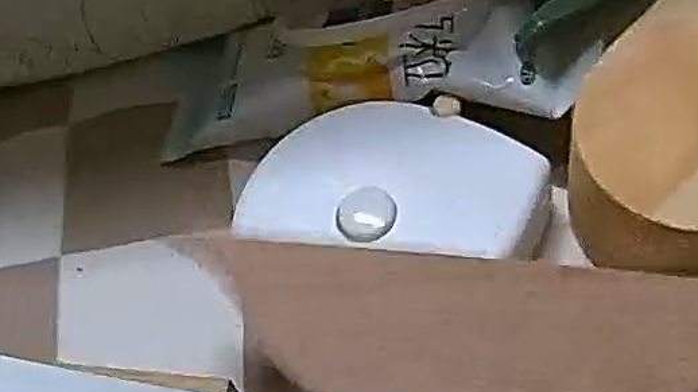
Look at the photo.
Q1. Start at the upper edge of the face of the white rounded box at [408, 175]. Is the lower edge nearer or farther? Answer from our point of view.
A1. Nearer.

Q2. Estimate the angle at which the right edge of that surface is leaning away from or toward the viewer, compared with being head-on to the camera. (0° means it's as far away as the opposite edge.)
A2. 12° toward the viewer.

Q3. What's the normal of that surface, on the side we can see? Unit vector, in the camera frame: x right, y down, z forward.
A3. (-0.23, -0.53, -0.82)

